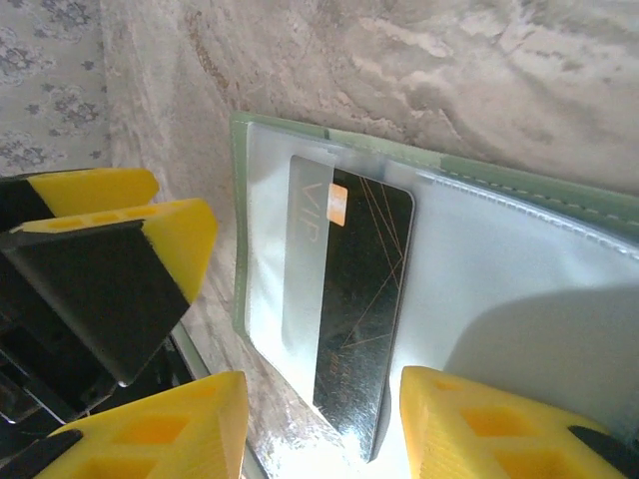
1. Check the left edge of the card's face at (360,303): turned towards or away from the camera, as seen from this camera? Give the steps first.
Normal (right, down, forward): (-0.81, 0.15, -0.56)
Result: Away from the camera.
